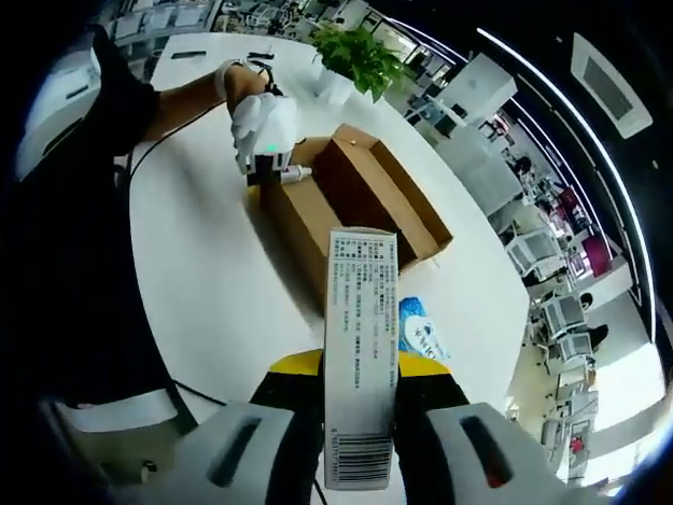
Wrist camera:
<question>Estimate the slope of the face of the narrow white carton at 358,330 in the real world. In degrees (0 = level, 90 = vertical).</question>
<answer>27°.</answer>
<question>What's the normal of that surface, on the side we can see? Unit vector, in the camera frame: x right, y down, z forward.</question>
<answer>(0.03, -0.29, -0.96)</answer>
